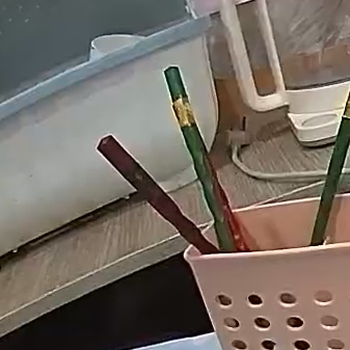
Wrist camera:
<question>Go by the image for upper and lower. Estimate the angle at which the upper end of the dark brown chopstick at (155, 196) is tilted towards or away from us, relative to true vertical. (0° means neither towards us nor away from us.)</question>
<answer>6° towards.</answer>
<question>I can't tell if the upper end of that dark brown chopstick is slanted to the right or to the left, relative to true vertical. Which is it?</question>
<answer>Left.</answer>
